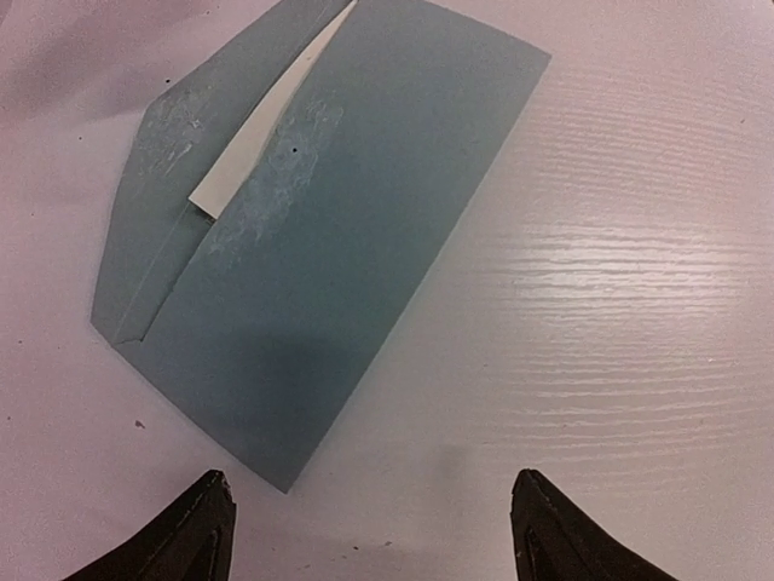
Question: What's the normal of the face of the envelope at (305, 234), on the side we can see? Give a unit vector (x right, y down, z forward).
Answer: (-0.17, -0.09, -0.98)

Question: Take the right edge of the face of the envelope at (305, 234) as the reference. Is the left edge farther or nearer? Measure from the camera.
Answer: Farther.

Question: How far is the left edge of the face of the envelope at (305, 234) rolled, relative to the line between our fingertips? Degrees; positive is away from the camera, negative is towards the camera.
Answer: 11

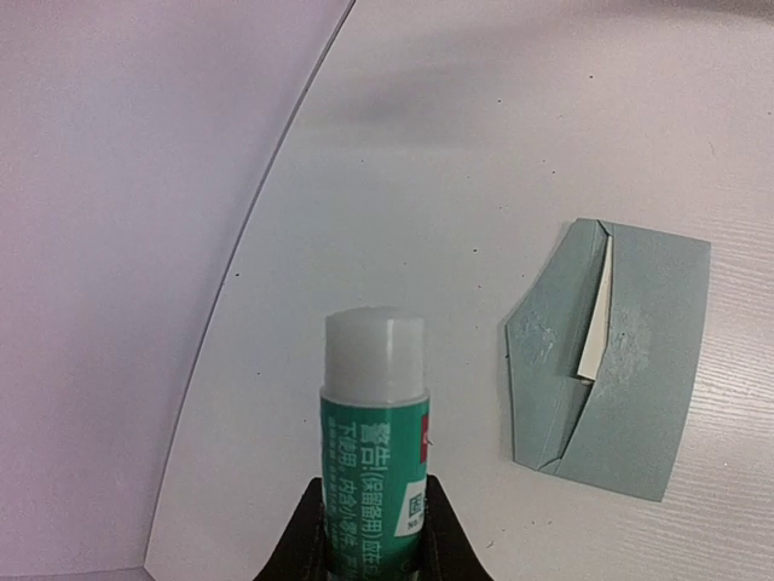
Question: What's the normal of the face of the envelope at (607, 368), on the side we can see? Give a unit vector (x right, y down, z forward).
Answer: (-0.44, -0.29, -0.85)

